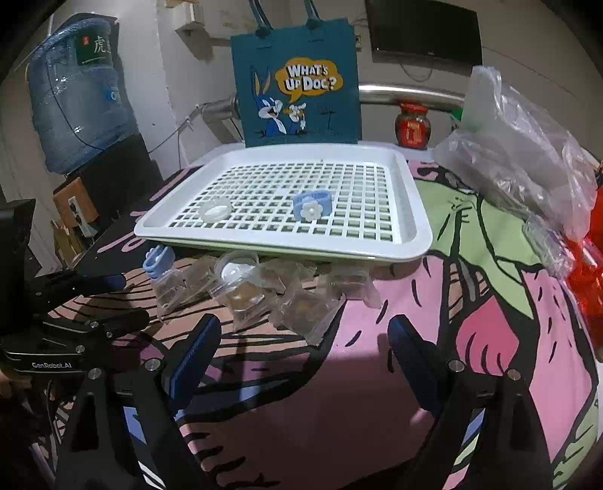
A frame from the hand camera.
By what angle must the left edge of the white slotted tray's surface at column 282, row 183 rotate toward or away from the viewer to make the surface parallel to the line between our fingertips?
turn it 6 degrees toward the viewer
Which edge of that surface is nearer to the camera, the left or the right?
the right edge
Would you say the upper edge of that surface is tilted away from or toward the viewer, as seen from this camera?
away from the viewer
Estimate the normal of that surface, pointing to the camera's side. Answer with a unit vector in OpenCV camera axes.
x=-0.10, y=-0.76, z=-0.65
